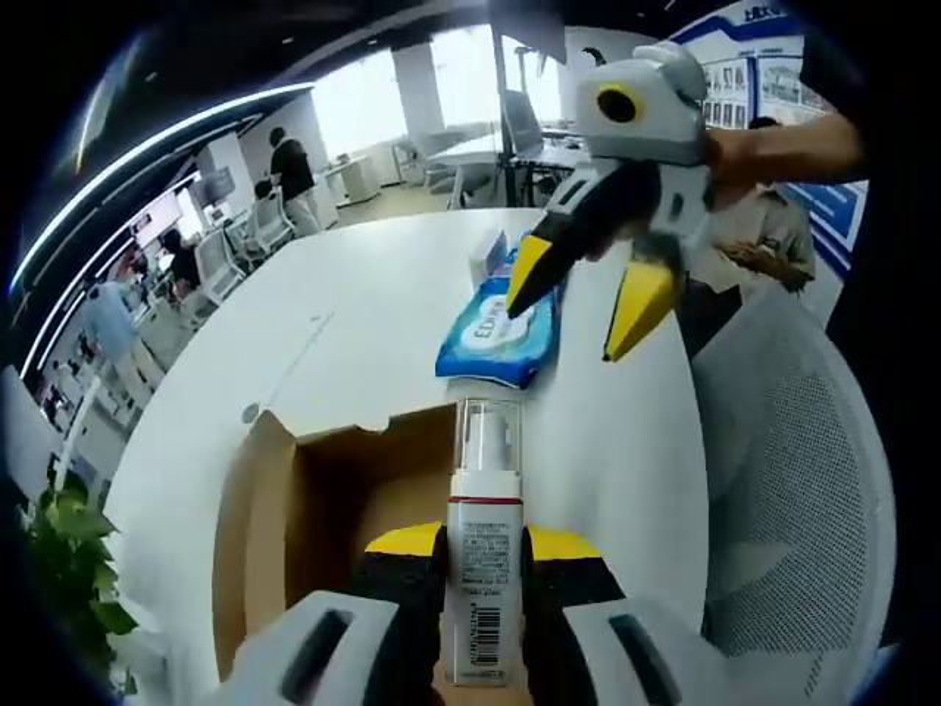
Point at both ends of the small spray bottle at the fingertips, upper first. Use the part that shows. (489, 401) and (480, 686)
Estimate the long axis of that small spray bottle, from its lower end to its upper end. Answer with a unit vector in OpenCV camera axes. (0.05, -0.85, 0.53)
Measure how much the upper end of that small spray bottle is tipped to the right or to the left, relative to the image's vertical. To the right by 2°
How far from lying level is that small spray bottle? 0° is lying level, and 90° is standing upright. 13°
